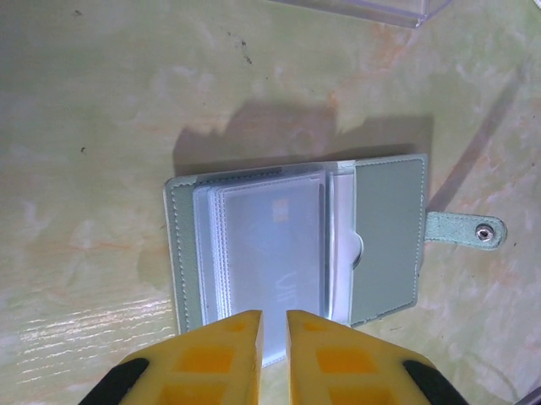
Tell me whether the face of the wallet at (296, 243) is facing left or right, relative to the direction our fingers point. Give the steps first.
Normal (right, down, forward): [0.51, 0.19, -0.84]
Fingers: [0.02, -0.49, 0.87]
Result: right
